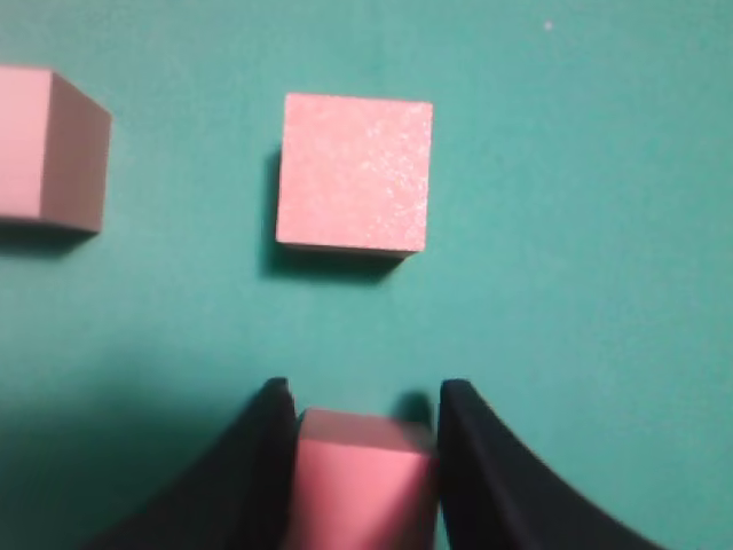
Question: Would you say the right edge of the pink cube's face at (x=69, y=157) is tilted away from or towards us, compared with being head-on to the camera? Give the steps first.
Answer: Normal (right, down, forward): [1.00, 0.06, 0.05]
Result: away

